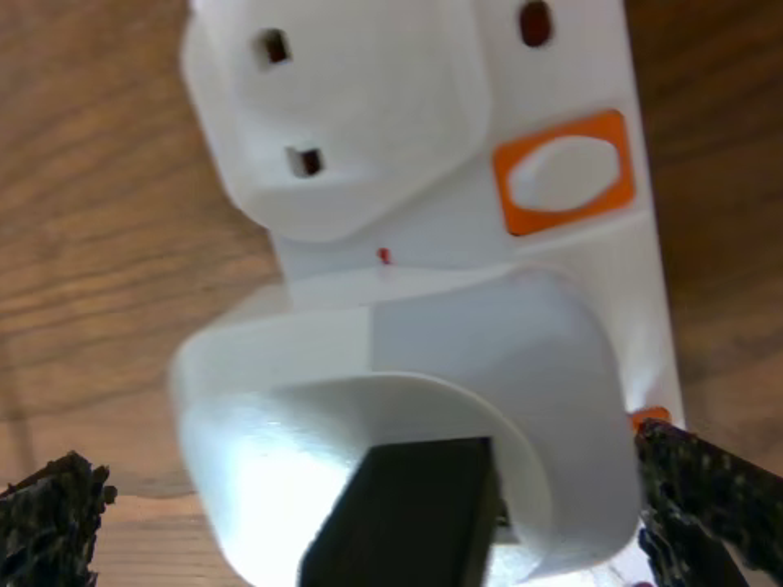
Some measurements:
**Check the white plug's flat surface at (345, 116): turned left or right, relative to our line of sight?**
left

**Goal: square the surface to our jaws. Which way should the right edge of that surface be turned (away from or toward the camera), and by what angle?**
turn it 16° away from the camera

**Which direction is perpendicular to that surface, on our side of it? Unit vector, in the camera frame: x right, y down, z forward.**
[-0.19, 0.33, -0.92]

